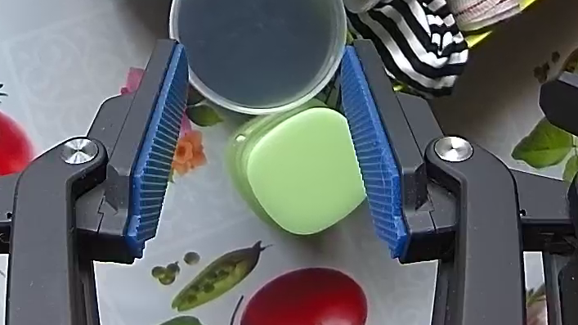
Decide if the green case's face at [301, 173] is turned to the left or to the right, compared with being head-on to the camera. Right
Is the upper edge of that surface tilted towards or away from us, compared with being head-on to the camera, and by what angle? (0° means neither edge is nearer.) 9° towards
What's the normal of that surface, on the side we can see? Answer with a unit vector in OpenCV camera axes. x=0.22, y=0.13, z=-0.97
